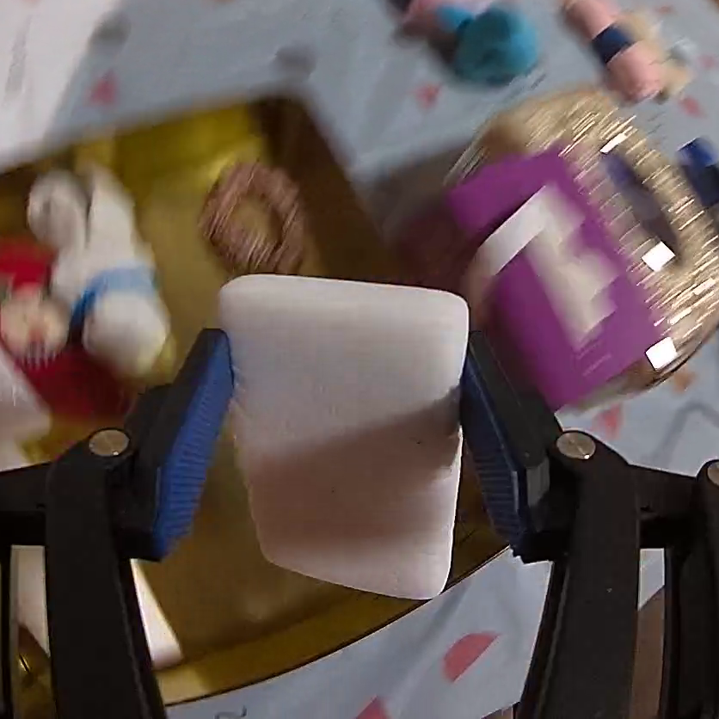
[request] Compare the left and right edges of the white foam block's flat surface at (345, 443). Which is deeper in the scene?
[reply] The left edge.
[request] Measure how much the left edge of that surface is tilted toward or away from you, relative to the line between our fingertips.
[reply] 14° away from me.
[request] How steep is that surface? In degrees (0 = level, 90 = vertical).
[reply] 43°.
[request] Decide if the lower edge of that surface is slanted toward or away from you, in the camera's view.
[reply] Away from me.
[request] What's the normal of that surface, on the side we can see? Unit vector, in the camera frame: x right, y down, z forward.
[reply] x=-0.19, y=0.38, z=-0.90
